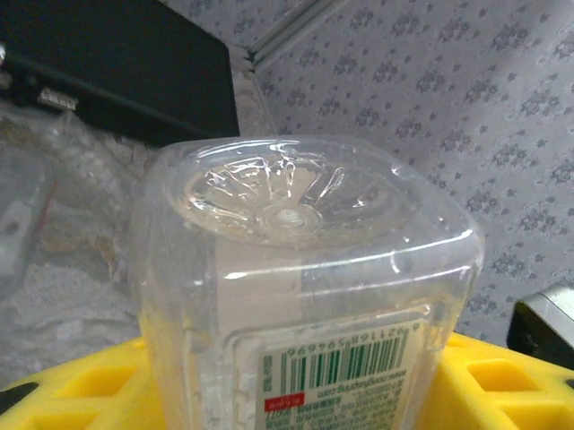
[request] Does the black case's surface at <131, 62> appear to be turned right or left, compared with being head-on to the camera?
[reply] right
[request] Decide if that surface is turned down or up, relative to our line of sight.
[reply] up
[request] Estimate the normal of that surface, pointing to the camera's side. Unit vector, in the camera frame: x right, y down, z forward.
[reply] [0.75, -0.31, -0.58]
